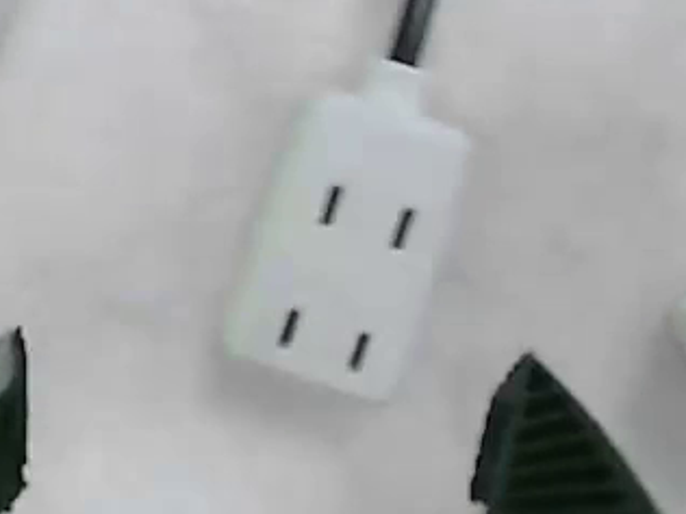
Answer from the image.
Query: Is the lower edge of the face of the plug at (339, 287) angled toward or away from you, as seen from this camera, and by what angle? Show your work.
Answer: Normal (right, down, forward): (-0.01, 0.28, -0.96)
Result: 18 deg away from me
